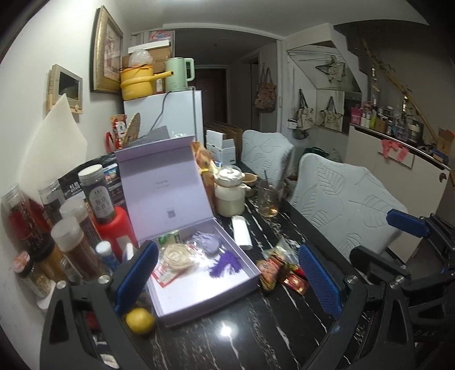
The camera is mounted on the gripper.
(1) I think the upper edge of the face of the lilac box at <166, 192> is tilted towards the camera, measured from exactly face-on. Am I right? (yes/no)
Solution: No
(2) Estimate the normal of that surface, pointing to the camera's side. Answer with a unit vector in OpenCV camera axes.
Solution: (0.38, -0.23, -0.89)
